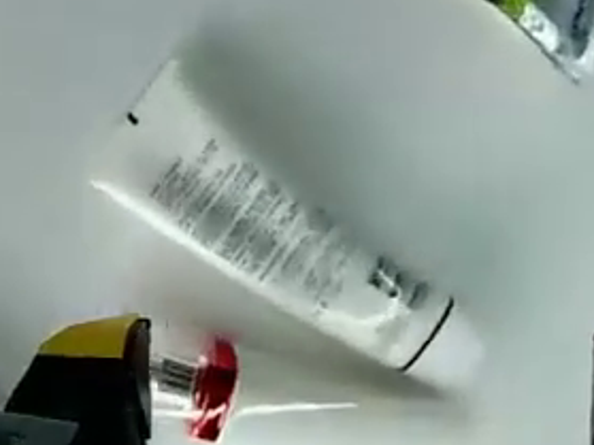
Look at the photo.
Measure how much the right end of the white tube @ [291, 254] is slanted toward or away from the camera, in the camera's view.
Away by 7 deg.
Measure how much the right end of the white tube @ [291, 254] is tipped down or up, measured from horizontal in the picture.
Down by 35 deg.
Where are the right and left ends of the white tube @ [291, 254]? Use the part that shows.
[477, 367] and [120, 121]
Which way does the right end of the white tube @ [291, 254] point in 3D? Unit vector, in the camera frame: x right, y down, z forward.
(0.81, 0.58, 0.07)
